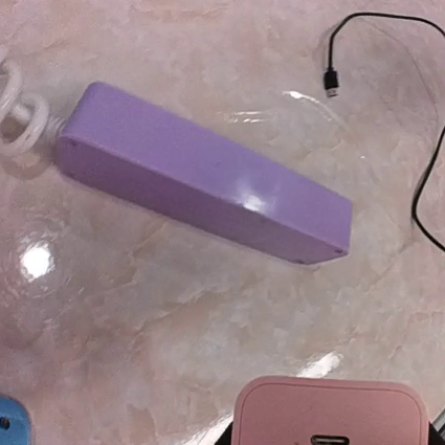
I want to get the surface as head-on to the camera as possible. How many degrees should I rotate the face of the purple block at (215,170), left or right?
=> turn it 24° left
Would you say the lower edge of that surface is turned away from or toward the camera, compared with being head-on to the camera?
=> toward the camera
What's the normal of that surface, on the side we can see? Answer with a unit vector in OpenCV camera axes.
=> (0.39, -0.23, -0.89)
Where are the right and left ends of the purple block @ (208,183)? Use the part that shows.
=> (351,246) and (65,123)
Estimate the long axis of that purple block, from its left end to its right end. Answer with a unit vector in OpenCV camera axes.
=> (0.89, 0.35, 0.30)
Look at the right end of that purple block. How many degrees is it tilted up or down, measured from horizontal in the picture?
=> 23° down
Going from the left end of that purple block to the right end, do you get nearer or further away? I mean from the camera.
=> further away
